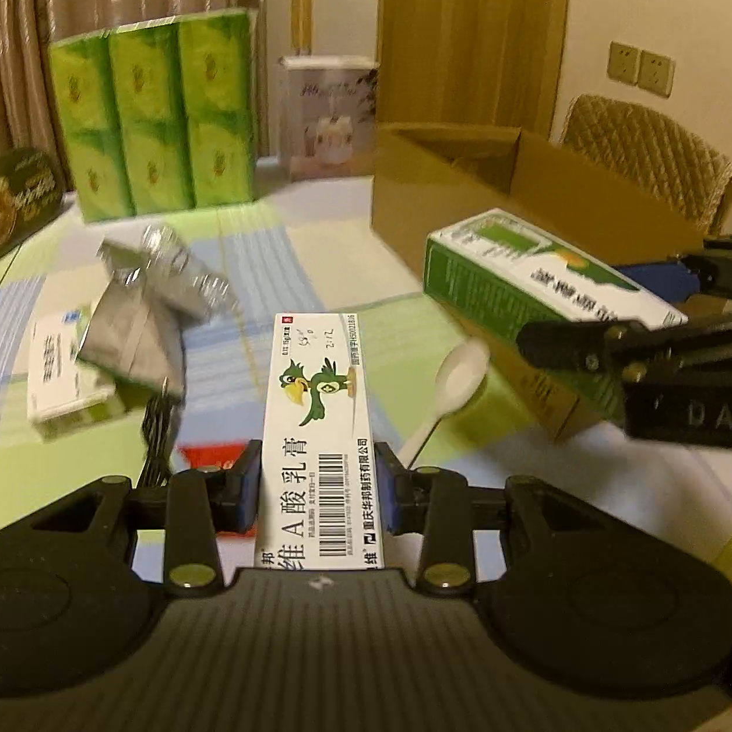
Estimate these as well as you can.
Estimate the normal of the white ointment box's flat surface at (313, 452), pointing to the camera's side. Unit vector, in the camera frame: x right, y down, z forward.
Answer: (0.09, -0.69, -0.72)
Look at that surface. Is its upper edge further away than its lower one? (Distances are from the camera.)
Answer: yep
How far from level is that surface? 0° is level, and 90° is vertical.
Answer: 3°
